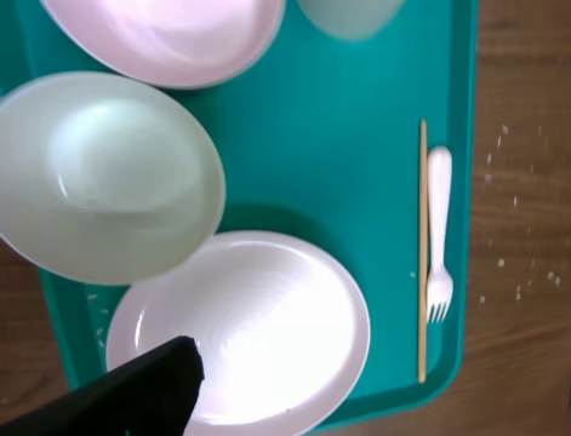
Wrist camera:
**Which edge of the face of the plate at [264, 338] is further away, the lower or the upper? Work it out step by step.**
Normal (right, down, forward): (0.06, 0.25, -0.97)
Result: Lower

